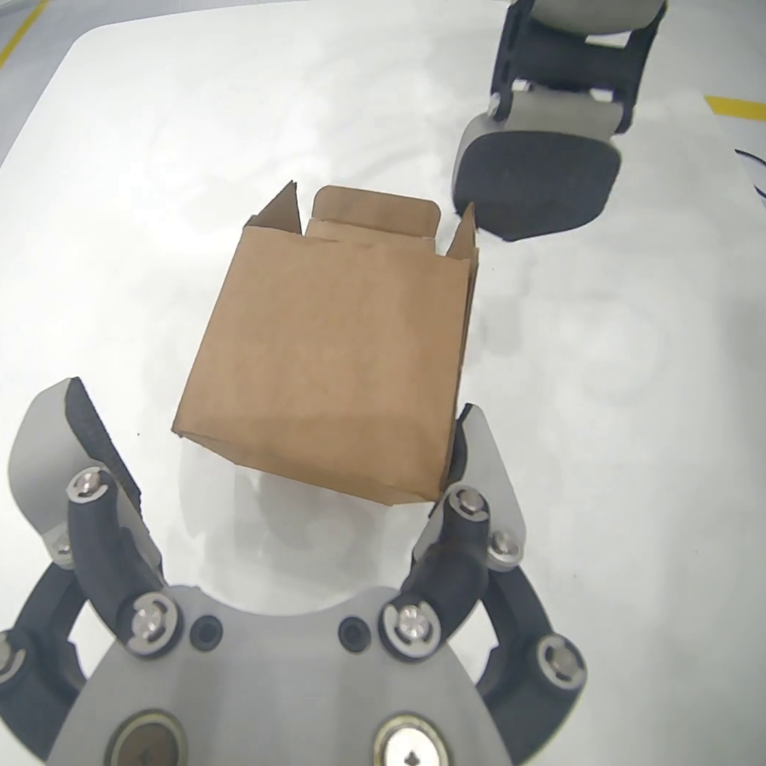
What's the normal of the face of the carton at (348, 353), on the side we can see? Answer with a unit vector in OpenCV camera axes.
[0.24, -0.34, -0.91]
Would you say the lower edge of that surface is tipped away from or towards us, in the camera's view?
Towards us
